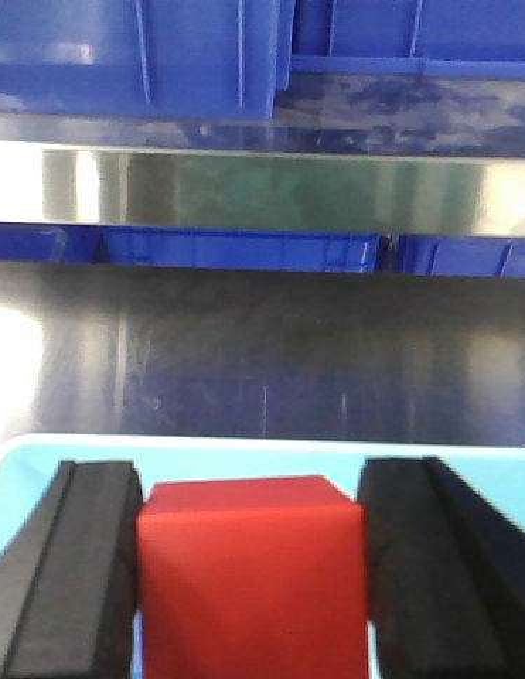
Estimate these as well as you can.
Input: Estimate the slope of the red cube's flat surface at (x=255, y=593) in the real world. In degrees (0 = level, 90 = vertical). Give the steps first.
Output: Normal (right, down, forward): x=0.05, y=0.05, z=-1.00
Up: x=0.04, y=-0.72, z=-0.69
Result: 49°
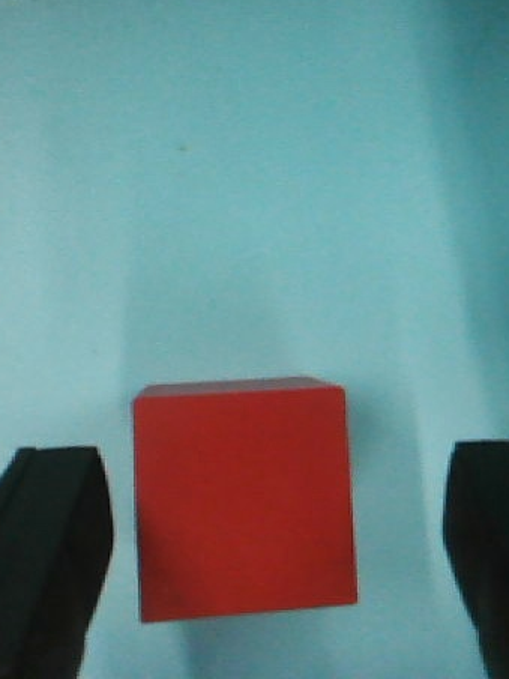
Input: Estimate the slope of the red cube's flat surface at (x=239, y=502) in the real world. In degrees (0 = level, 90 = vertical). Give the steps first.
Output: Normal (right, down, forward): x=0.10, y=-0.08, z=-0.99
Up: x=0.07, y=-0.03, z=-1.00
Result: 3°
